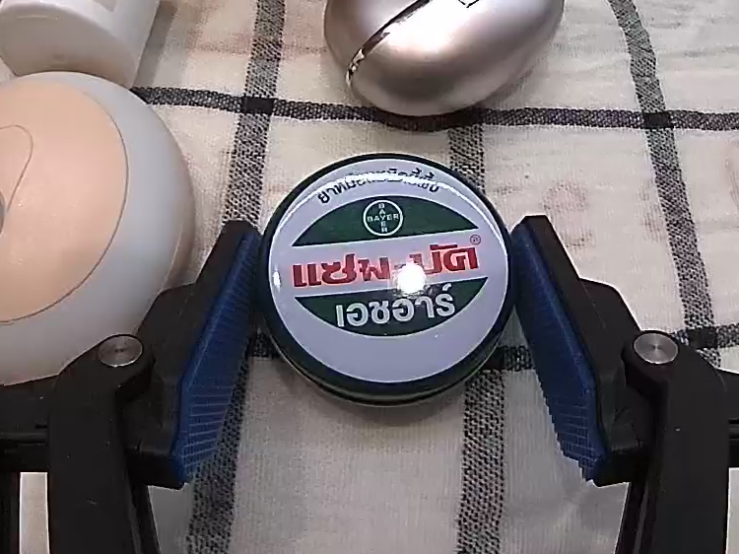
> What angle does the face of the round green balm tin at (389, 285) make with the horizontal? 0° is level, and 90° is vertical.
1°
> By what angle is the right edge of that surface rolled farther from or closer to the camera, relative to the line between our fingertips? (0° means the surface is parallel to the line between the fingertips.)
0°
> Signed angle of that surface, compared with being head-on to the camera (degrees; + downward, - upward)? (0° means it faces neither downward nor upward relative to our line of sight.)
-16
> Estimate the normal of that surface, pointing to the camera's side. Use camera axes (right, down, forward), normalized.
x=-0.01, y=-0.29, z=-0.96
